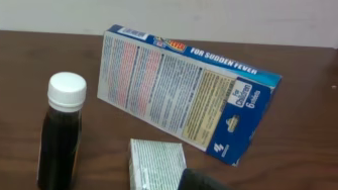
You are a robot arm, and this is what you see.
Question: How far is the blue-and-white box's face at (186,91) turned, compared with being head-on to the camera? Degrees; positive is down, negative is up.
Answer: 27

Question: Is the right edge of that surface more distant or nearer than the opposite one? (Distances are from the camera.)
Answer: nearer

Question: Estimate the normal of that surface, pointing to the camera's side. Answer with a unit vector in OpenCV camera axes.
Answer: [-0.41, 0.43, -0.81]

